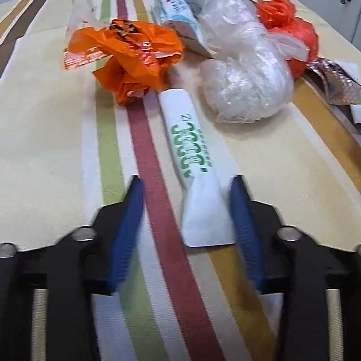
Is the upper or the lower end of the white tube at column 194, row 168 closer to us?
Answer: lower
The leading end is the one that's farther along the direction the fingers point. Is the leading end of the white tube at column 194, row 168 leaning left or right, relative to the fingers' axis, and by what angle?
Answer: left by 14°
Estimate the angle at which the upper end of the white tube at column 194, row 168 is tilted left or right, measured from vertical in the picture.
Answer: left by 15°
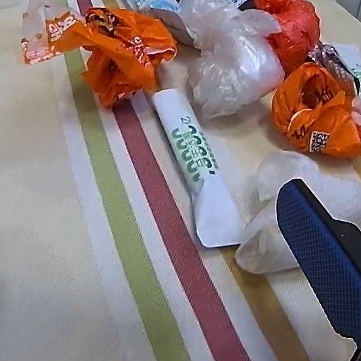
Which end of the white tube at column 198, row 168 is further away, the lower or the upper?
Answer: upper
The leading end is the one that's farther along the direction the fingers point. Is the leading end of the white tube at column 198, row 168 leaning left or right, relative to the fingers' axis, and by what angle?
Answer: left by 11°
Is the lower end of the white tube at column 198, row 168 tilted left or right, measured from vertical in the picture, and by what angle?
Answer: right by 20°
